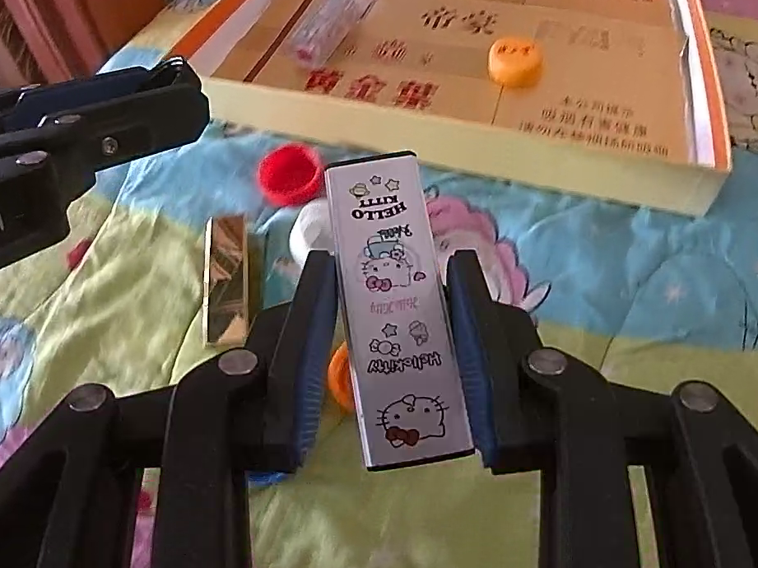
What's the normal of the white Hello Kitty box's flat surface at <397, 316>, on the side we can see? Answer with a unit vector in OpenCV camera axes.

[-0.07, -0.21, -0.98]

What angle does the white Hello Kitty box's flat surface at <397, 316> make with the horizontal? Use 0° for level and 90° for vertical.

15 degrees

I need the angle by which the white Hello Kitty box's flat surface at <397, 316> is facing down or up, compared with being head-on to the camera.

8 degrees up

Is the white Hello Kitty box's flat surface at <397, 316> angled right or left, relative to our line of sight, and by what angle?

2 degrees left

